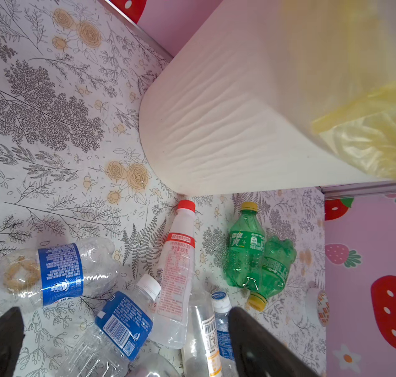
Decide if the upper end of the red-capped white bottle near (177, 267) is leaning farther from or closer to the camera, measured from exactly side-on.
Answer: farther
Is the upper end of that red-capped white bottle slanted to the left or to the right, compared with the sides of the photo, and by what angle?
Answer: right by 7 degrees
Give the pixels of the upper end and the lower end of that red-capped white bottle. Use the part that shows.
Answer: (185, 199) and (167, 346)
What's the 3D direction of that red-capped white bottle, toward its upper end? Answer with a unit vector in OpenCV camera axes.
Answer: [0.07, -0.83, 0.56]
